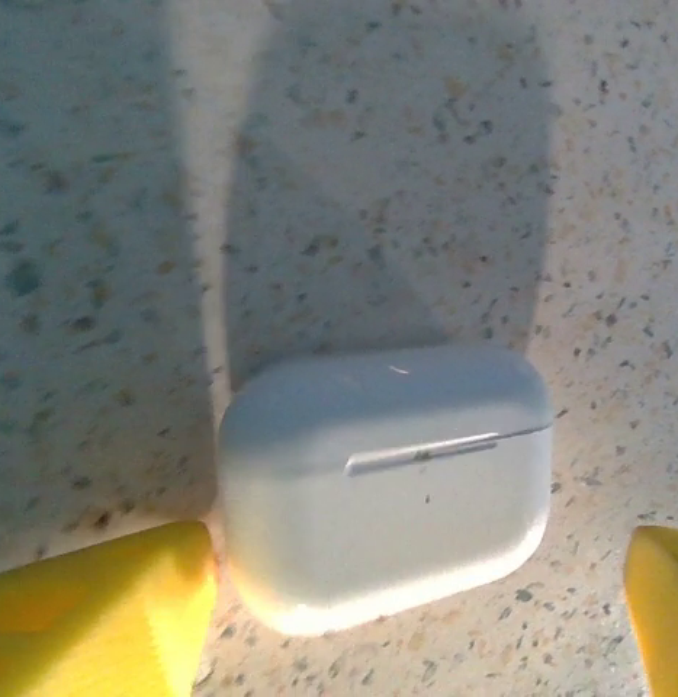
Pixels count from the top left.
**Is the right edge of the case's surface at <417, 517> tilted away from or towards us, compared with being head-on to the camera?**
away

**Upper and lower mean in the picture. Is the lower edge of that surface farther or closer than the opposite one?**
farther

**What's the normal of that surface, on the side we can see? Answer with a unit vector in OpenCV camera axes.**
[0.33, 0.14, -0.93]

